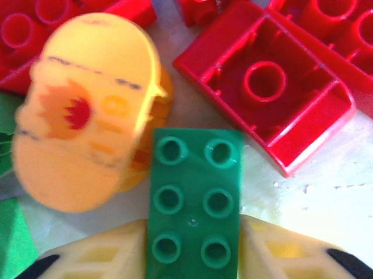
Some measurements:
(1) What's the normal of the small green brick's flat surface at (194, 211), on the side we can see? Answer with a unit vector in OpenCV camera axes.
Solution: x=-0.10, y=0.00, z=-1.00
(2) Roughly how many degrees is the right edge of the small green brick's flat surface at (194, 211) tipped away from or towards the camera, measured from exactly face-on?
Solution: Towards by 4°
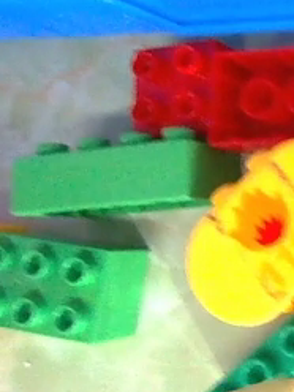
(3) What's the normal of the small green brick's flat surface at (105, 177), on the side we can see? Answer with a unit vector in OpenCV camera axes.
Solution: x=-0.63, y=-0.08, z=-0.77
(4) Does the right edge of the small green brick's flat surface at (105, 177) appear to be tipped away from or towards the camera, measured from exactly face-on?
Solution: Towards
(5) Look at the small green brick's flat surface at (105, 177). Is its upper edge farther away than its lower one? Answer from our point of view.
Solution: Yes
